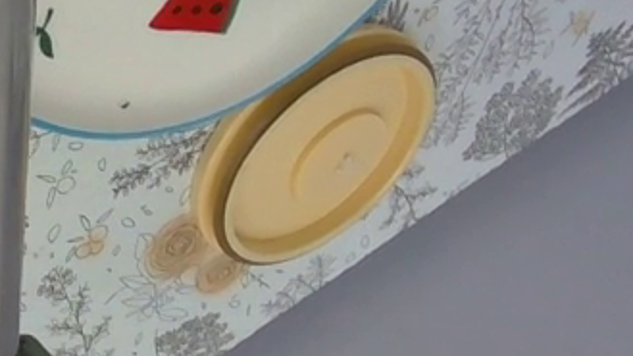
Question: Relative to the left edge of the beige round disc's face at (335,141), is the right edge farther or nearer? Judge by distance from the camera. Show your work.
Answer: Normal (right, down, forward): [0.61, 0.62, -0.49]
Result: farther

